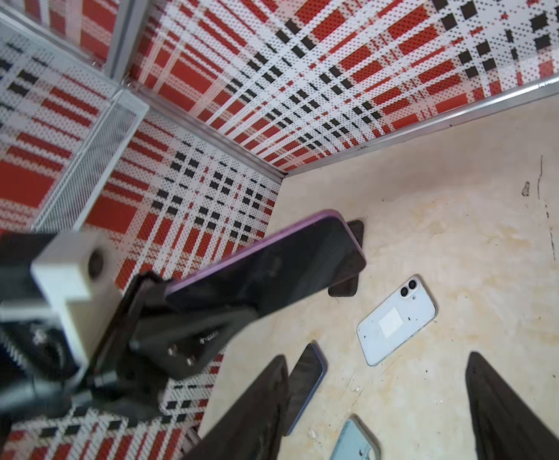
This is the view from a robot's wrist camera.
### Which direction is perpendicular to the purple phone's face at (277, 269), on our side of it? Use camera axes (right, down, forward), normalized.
[-0.07, 0.61, -0.79]

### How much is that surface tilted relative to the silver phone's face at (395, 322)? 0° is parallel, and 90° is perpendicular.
80 degrees

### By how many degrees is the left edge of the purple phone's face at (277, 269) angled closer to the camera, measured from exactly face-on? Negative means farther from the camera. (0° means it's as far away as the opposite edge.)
-5

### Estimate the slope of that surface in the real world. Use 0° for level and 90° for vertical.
79 degrees

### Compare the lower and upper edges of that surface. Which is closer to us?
upper

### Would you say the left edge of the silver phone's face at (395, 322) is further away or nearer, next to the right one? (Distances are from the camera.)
further away

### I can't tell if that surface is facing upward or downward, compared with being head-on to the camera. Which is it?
up

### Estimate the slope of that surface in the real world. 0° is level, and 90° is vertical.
2 degrees

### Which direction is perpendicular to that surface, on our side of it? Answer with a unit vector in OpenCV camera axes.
[-0.83, -0.37, -0.42]

